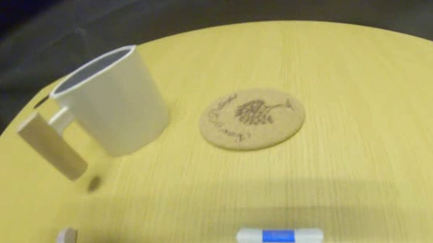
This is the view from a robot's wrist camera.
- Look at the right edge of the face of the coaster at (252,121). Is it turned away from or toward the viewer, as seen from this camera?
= Toward.
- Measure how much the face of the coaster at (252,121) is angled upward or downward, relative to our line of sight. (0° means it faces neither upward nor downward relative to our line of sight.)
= Up by 50 degrees.
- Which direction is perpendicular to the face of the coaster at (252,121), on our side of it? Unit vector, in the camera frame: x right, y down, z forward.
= [-0.21, -0.76, -0.61]
